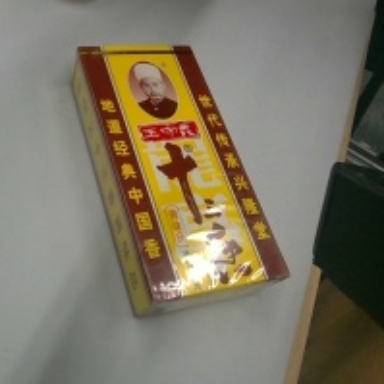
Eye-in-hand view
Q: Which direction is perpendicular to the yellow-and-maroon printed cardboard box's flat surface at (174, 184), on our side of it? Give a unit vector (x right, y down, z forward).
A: (0.41, -0.47, -0.78)
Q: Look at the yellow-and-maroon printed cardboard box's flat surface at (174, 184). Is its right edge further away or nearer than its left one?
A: further away
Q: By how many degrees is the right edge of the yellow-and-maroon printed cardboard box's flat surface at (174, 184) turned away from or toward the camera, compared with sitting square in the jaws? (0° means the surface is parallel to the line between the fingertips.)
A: 13 degrees away
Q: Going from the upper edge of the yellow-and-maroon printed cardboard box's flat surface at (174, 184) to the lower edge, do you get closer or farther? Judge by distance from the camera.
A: closer
